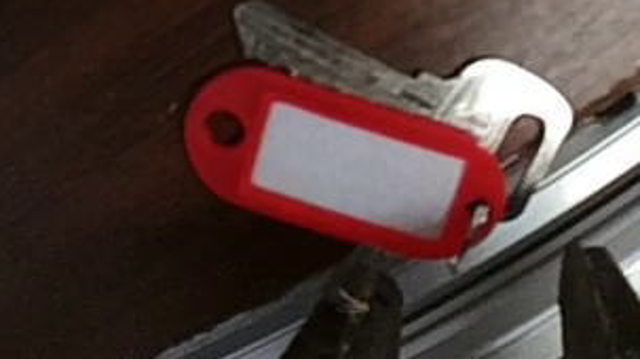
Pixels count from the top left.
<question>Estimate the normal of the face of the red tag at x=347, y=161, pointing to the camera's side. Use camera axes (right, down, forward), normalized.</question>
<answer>(-0.08, 0.35, -0.93)</answer>
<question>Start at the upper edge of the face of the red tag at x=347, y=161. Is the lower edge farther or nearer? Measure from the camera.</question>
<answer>Farther</answer>
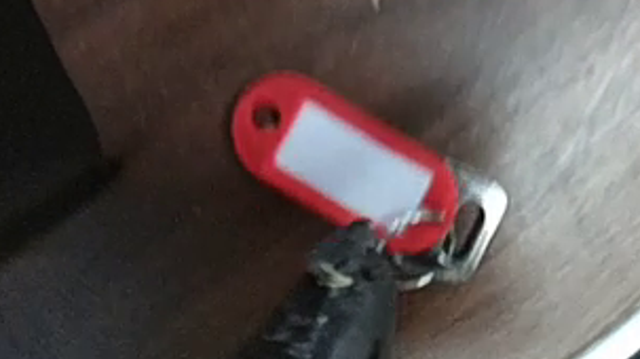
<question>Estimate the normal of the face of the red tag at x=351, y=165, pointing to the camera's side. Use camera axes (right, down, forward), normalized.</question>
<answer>(-0.02, 0.23, -0.97)</answer>
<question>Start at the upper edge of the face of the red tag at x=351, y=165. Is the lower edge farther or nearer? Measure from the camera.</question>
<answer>Farther</answer>
